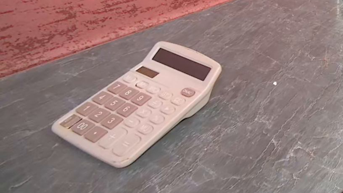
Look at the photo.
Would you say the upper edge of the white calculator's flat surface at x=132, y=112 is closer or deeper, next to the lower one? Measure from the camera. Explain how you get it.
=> Normal (right, down, forward): x=-0.39, y=-0.65, z=-0.66
Result: deeper
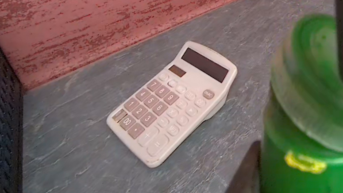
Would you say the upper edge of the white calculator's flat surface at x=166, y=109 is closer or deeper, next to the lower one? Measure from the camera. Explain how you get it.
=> Normal (right, down, forward): x=-0.39, y=-0.62, z=-0.68
Result: deeper
